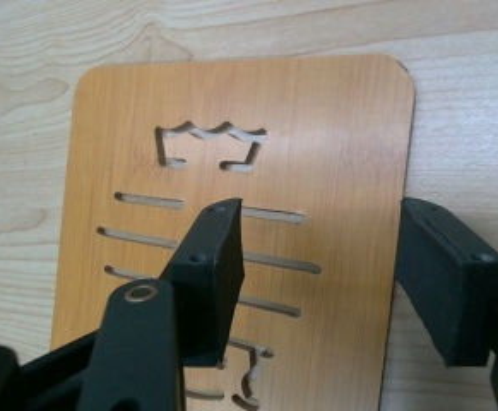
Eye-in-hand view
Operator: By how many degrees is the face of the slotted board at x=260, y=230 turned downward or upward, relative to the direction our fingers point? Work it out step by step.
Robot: Normal (right, down, forward): (-0.47, -0.02, -0.88)
Fingers: (0.10, -0.31, 0.95)
Result: 19° up
